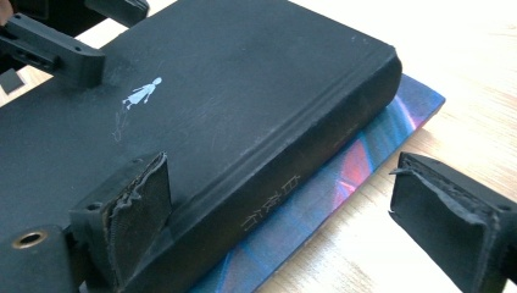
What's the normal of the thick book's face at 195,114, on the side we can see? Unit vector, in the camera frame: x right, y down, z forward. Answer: (-0.15, -0.51, -0.85)
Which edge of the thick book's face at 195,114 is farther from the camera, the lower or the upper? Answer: The upper edge
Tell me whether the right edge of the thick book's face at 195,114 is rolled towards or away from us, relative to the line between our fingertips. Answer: Towards us
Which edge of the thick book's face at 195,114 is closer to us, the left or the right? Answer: The right edge
